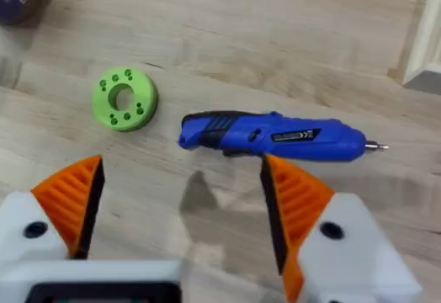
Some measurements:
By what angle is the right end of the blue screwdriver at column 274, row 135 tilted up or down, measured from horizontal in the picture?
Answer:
6° down
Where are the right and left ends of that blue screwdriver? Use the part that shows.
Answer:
column 388, row 148 and column 180, row 125
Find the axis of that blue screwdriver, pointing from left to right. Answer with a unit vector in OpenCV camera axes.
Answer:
x=0.98, y=0.13, z=-0.14
